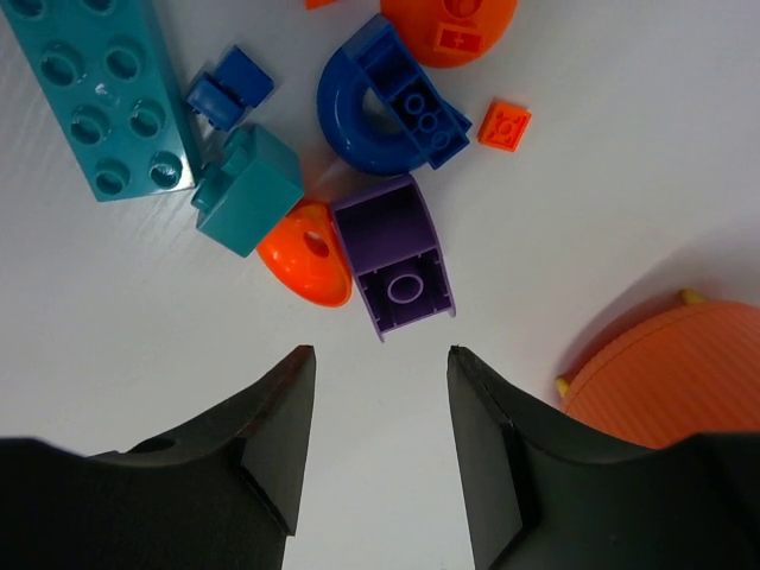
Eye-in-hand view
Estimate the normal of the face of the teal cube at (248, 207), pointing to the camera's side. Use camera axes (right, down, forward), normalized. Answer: (0.20, 0.59, -0.78)
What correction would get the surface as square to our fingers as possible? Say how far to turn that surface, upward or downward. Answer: Turn it 11° down
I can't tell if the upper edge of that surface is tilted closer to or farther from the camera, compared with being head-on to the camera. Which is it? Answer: Closer
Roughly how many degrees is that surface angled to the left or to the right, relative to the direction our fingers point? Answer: 12° right
